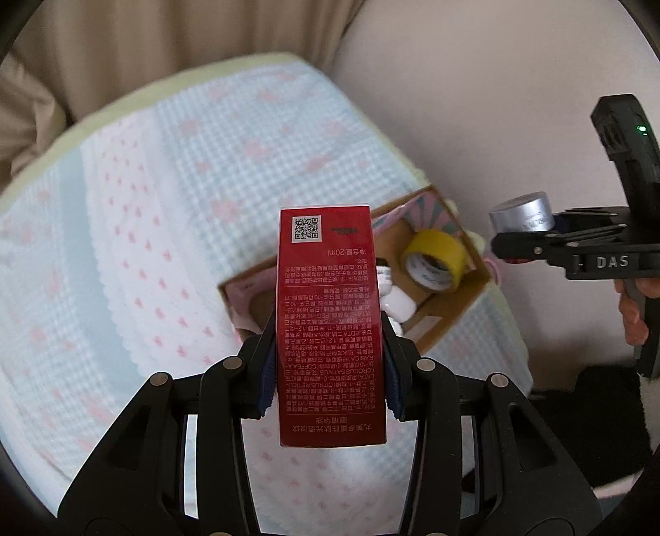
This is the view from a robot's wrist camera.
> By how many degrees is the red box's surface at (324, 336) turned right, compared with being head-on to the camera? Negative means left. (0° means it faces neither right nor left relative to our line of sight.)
-3
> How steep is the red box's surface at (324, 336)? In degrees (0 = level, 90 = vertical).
16°
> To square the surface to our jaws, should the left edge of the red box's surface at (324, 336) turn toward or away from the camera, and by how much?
turn it 2° toward the camera
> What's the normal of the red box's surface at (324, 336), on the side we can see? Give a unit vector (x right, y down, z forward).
(-0.03, -0.26, -0.96)
